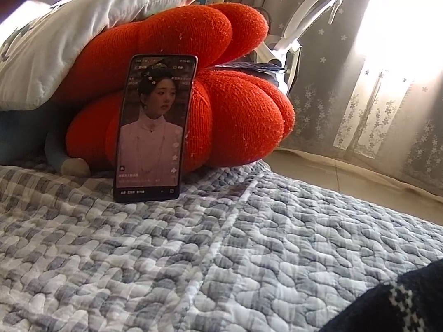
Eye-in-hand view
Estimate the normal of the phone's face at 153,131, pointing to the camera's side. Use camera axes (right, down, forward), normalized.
(0.15, 0.00, -0.99)
